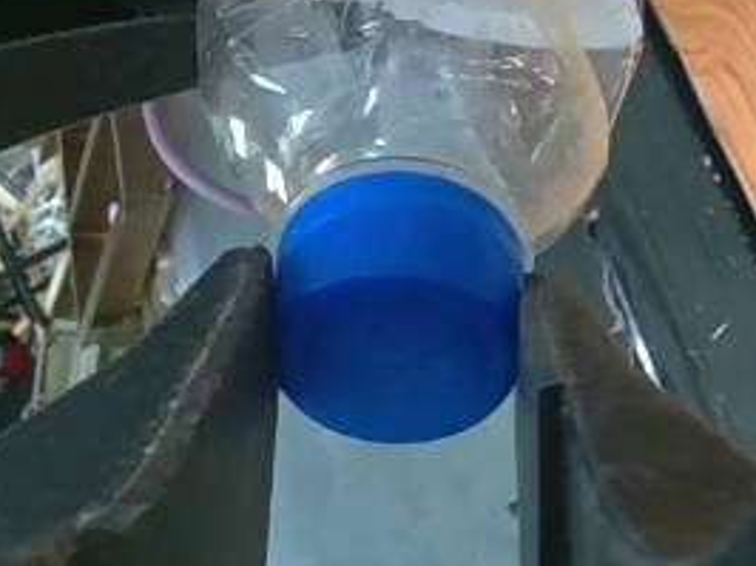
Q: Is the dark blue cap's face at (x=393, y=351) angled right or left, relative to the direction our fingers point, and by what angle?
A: 1 deg right
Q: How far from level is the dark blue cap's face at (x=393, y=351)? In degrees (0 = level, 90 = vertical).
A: 66 deg
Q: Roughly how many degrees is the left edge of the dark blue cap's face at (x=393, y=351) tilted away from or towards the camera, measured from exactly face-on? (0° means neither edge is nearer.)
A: 2 deg away from the camera
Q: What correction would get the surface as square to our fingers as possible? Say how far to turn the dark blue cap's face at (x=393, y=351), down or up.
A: turn it 28 deg down
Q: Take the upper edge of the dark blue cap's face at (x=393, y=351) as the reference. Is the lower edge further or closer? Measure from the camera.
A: further
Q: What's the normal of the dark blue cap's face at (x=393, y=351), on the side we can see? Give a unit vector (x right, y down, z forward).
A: x=-0.04, y=0.49, z=-0.87
